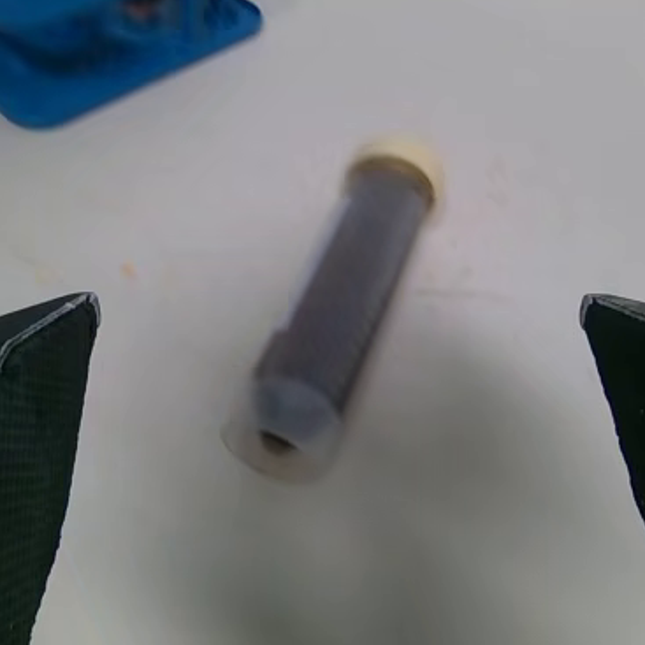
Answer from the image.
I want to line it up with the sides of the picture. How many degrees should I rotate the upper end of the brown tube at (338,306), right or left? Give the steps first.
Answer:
Ends: upper (415,141); lower (260,470)
Result: Turn it left by 25 degrees
